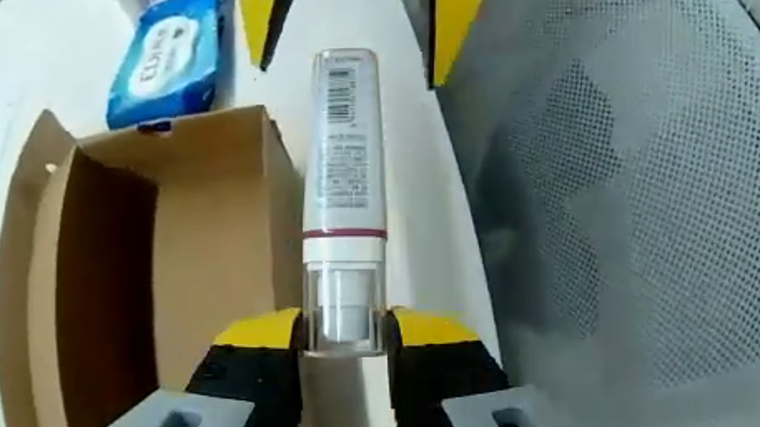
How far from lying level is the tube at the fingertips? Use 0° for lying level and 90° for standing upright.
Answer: 4 deg
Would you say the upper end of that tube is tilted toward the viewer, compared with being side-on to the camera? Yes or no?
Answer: no
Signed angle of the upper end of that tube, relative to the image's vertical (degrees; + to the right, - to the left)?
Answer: 0
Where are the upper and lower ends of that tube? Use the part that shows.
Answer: (347,50) and (345,356)
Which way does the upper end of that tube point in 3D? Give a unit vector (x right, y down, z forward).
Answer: x=-0.02, y=-0.97, z=0.23
